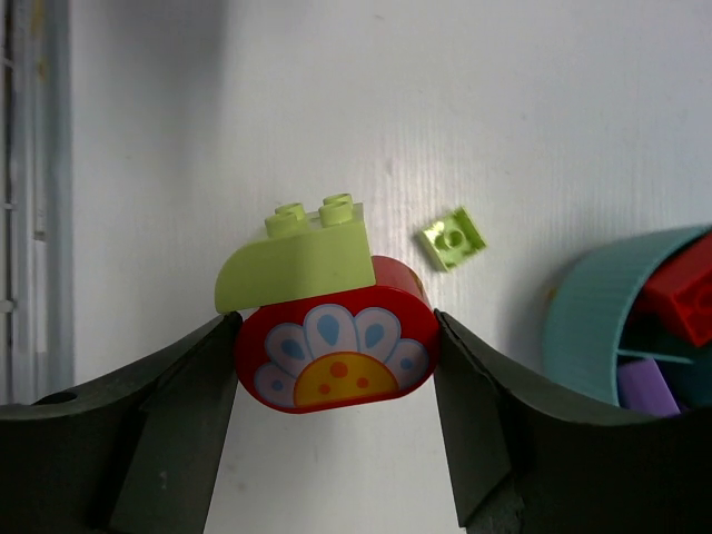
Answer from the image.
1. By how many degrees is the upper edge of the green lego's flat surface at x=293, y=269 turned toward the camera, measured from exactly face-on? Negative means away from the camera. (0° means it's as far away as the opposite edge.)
8
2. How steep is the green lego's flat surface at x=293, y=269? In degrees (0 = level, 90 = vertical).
11°
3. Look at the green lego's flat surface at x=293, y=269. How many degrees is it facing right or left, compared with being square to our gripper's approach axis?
4° left
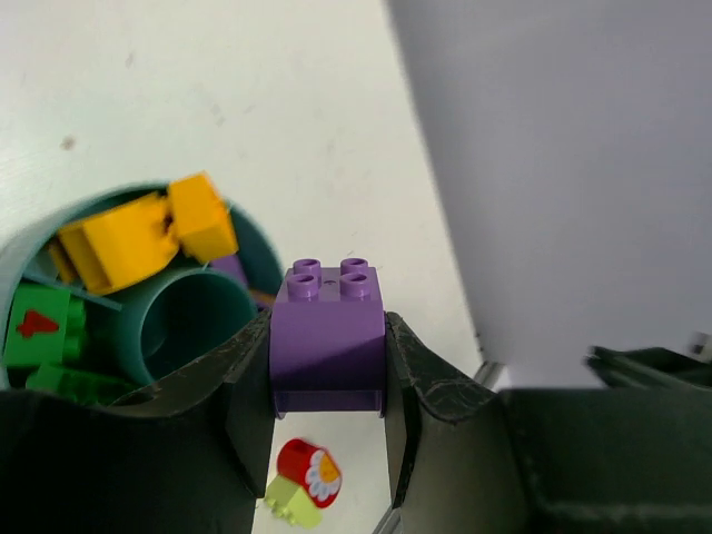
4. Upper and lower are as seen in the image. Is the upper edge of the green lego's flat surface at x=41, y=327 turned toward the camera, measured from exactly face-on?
no
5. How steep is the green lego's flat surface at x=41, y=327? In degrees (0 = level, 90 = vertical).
28°
